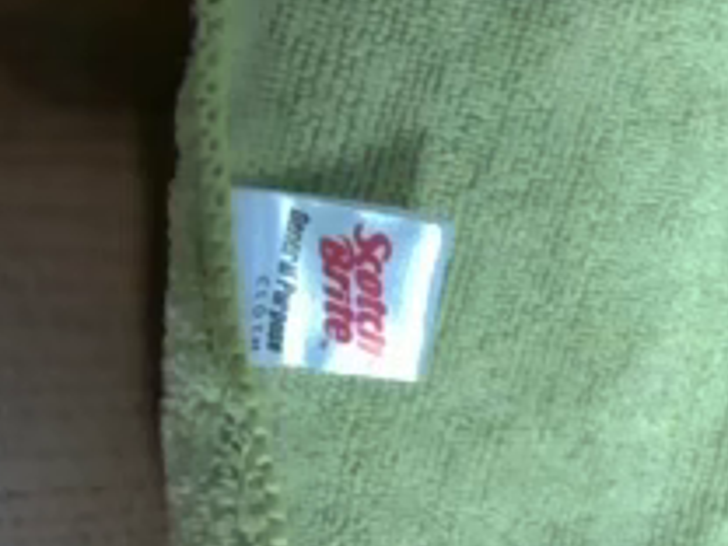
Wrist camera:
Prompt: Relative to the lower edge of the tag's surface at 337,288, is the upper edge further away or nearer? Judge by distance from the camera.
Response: Nearer

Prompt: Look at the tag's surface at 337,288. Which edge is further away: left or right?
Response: Right

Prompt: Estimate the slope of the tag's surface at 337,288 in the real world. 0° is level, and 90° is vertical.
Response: 2 degrees

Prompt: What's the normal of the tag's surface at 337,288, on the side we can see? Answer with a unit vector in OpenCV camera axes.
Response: x=0.47, y=0.29, z=-0.83

